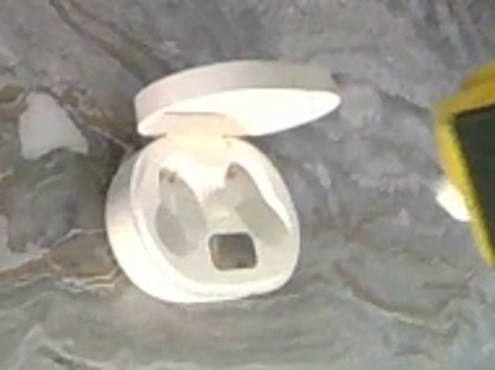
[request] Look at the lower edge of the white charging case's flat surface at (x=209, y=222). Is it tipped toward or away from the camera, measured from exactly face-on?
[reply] Toward
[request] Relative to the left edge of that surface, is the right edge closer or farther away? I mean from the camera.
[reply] Farther away
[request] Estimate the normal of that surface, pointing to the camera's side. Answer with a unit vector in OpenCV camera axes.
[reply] x=0.66, y=-0.31, z=-0.69
